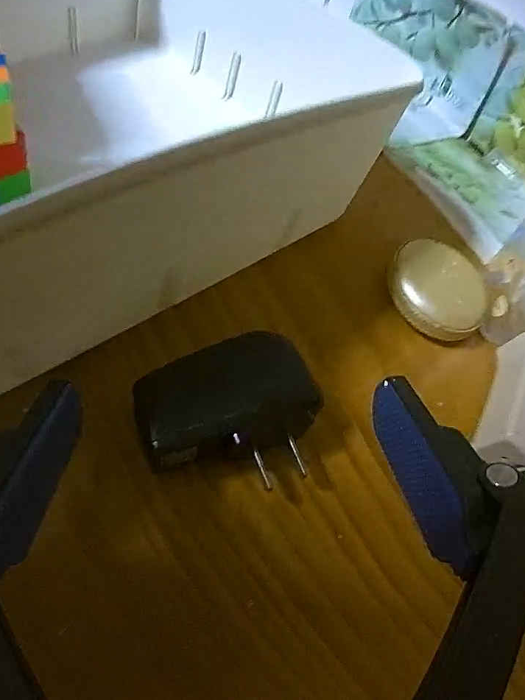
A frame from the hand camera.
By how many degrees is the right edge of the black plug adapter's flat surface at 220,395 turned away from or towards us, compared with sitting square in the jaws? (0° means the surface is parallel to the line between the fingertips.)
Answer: away from us by 5°
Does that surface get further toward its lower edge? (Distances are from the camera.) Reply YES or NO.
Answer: NO
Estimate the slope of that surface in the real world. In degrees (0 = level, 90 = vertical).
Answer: 3°
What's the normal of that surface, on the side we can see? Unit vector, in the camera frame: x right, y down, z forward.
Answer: (0.16, -0.46, -0.87)
